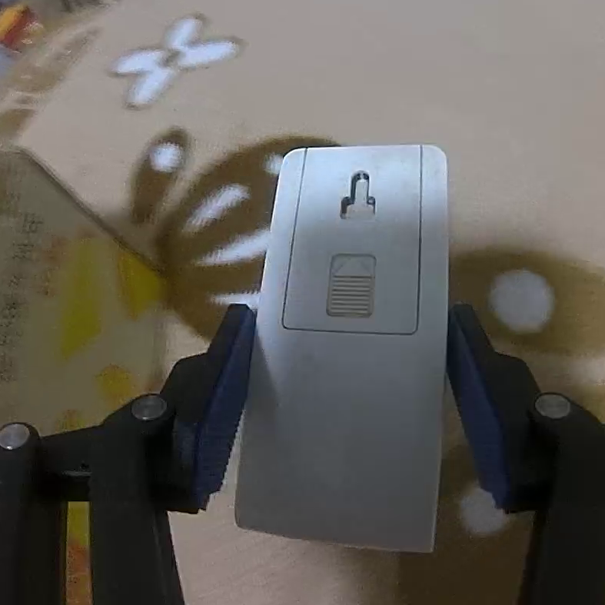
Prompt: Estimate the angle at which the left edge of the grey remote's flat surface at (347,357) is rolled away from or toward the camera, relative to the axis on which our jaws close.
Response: Away from the camera by 8°

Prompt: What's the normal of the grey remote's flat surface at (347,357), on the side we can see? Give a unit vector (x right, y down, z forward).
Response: x=-0.22, y=-0.22, z=-0.95

